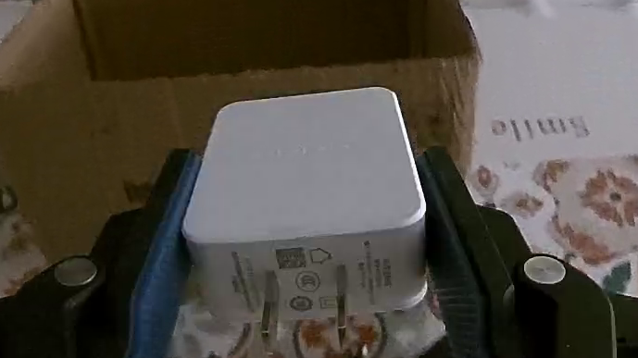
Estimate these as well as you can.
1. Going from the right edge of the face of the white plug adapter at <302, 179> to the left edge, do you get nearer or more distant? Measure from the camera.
More distant
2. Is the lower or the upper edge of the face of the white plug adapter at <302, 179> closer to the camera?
Lower
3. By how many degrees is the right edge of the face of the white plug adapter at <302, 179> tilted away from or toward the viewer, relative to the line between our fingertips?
6 degrees toward
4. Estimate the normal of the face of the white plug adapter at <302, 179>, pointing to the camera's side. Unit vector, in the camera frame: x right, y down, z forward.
(-0.08, -0.76, -0.64)
